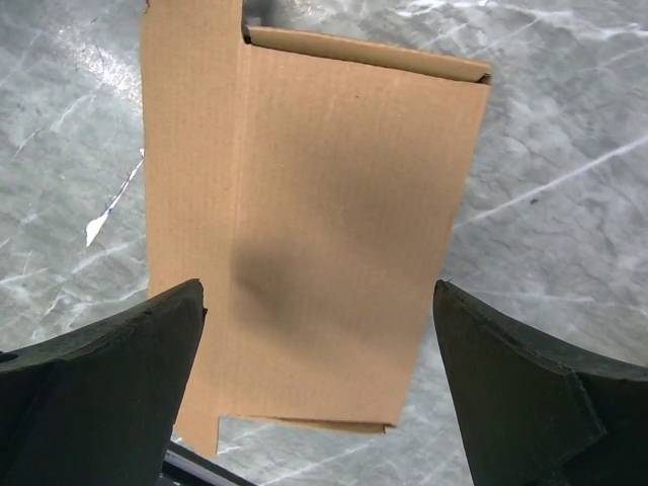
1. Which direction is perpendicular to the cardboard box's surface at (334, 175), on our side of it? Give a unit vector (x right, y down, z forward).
x=0.04, y=0.43, z=-0.90
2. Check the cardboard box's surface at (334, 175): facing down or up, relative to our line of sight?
down
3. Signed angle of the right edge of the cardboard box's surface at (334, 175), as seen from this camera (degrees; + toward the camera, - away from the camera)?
-4
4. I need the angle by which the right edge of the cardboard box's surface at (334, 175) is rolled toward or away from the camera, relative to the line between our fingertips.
4° away from the camera
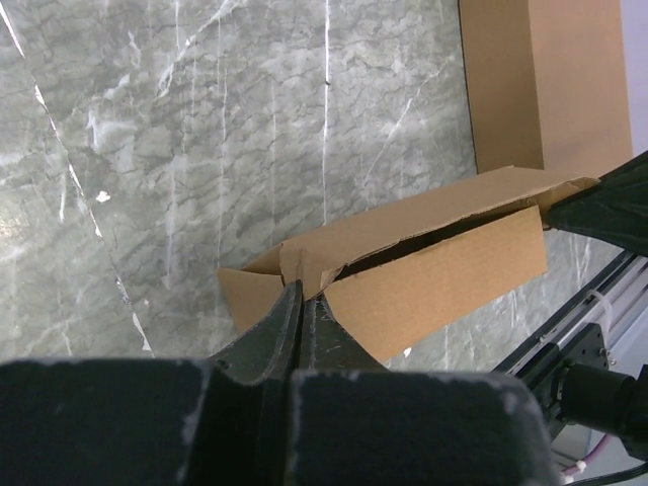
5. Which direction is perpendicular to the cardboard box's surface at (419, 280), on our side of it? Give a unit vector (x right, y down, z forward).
x=0.52, y=0.06, z=-0.85
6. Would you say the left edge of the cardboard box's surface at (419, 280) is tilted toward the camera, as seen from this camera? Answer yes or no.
yes
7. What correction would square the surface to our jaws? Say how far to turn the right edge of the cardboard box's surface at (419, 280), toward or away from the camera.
turn it 32° toward the camera
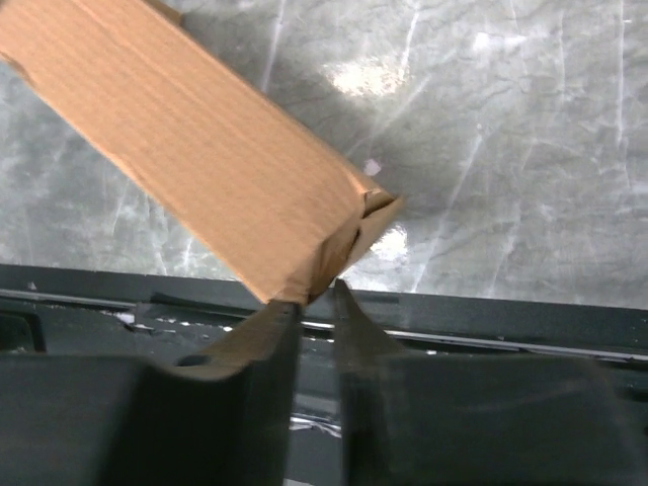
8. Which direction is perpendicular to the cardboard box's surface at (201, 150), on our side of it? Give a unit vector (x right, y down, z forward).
x=-0.06, y=-0.17, z=-0.98
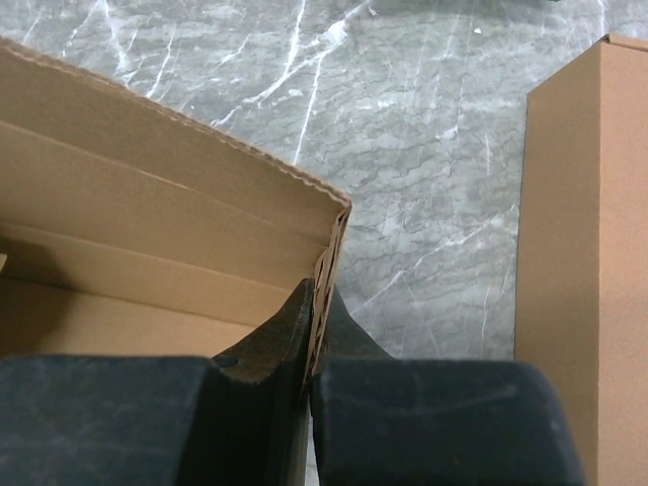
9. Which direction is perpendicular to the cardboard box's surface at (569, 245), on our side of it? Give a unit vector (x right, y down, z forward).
x=-0.97, y=-0.17, z=-0.15
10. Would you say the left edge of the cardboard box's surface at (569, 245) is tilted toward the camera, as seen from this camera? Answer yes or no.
no
